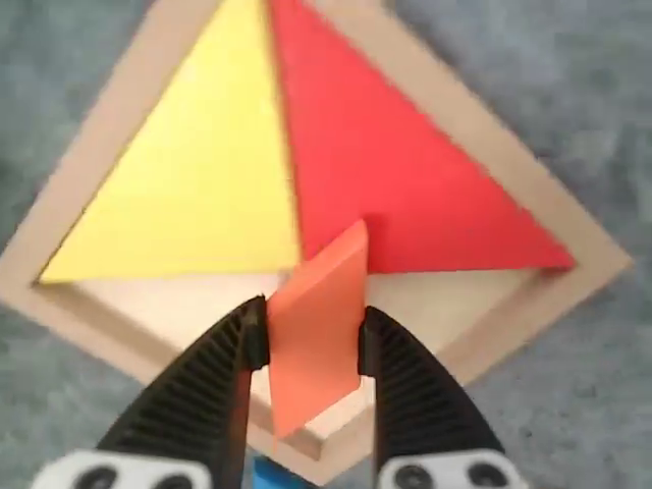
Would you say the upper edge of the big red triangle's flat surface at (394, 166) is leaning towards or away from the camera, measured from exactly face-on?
towards
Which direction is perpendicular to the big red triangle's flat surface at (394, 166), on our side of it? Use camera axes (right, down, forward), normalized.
[-0.01, 0.44, -0.90]
